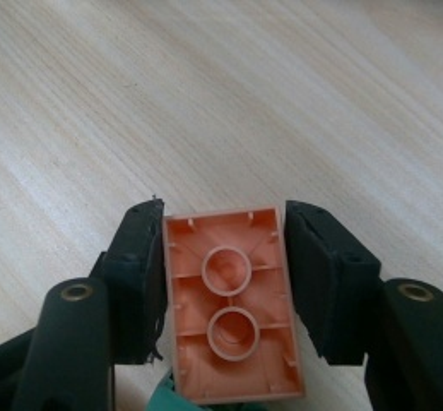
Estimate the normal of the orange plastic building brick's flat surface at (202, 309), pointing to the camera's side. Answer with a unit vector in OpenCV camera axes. x=0.12, y=-0.26, z=-0.96
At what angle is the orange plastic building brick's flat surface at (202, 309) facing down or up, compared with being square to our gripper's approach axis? Up by 33 degrees
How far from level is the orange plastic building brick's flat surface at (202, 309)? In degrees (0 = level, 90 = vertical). 10 degrees
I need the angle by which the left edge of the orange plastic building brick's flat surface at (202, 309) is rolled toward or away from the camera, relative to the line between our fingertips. Toward by 2 degrees
